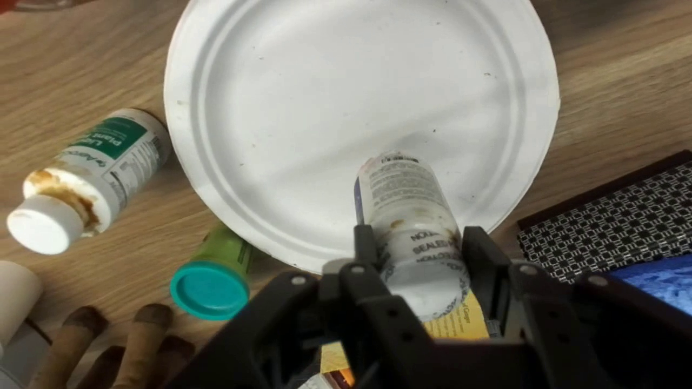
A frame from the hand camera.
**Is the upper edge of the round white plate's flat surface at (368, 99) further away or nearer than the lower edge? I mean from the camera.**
Nearer

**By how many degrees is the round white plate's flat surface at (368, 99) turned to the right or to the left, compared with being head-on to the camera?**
To the left by 1 degree

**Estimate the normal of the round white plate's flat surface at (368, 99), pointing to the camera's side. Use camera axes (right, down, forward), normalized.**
(-0.06, 0.56, -0.83)

